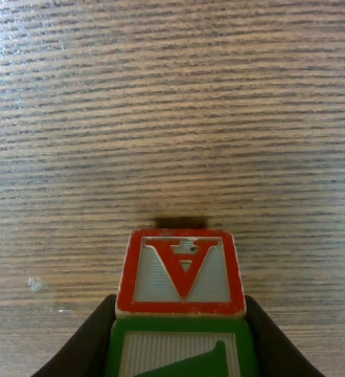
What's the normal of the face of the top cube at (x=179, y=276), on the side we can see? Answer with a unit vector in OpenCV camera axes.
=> x=0.00, y=-0.83, z=-0.56
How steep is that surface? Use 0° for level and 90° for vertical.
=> 86°
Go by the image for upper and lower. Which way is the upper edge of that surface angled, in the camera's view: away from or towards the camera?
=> away
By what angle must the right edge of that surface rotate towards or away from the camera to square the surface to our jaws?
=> turn it towards the camera by 1°
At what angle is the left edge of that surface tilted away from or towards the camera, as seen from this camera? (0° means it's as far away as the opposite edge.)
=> towards by 1°
